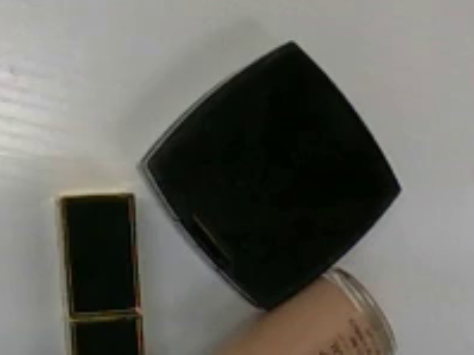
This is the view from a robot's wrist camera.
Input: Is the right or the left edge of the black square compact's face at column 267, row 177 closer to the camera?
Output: The left edge
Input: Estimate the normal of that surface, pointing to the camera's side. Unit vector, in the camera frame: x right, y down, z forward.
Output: (0.25, -0.01, -0.97)
